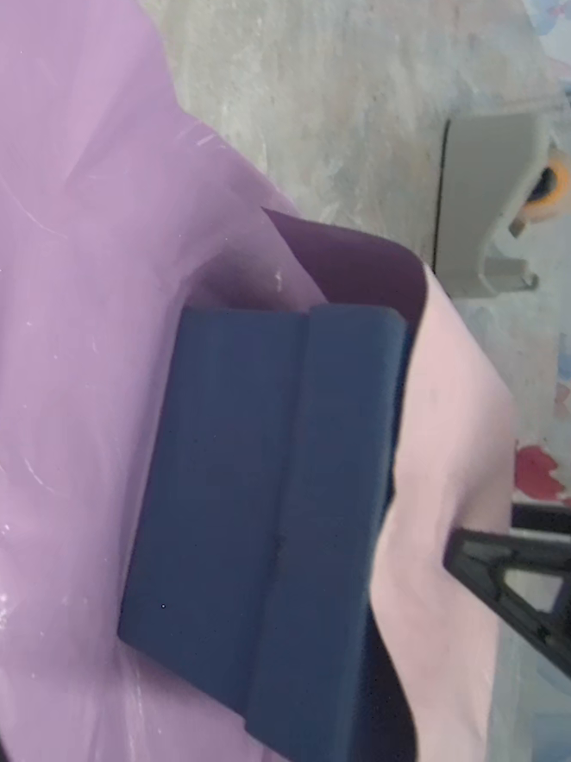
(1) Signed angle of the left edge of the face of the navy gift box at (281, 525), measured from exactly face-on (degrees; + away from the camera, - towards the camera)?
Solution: 16
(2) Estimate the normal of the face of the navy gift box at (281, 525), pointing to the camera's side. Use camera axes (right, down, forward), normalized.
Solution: [-0.26, -0.20, -0.94]
